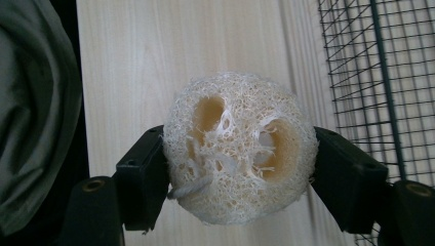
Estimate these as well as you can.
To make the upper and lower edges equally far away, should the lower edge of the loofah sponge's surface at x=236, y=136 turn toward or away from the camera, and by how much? turn it 5° away from the camera
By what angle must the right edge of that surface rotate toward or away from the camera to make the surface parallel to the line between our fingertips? turn it 2° toward the camera
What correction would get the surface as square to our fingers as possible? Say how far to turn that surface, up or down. turn it 26° down
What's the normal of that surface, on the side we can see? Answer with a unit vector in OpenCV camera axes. x=0.04, y=-0.14, z=-0.99
